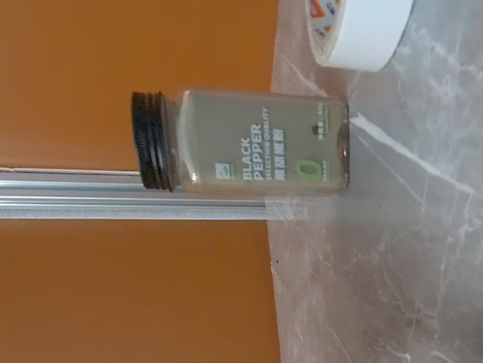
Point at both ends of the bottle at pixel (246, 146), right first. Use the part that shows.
(348, 149) and (135, 142)
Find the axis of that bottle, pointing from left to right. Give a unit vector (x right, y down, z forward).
x=1.00, y=-0.04, z=0.03
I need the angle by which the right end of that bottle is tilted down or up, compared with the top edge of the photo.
2° down.
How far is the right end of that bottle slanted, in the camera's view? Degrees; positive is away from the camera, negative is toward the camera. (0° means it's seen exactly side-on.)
3
